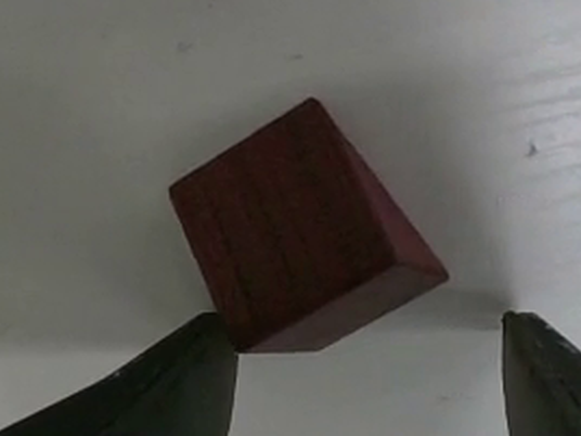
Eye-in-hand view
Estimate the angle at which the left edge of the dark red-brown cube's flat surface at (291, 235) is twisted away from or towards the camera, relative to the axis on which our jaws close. 17° away
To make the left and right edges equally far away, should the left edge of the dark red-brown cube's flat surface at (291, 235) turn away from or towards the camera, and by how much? turn it 24° towards the camera
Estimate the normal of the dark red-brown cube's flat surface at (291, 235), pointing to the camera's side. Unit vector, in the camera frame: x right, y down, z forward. [-0.41, 0.01, -0.91]
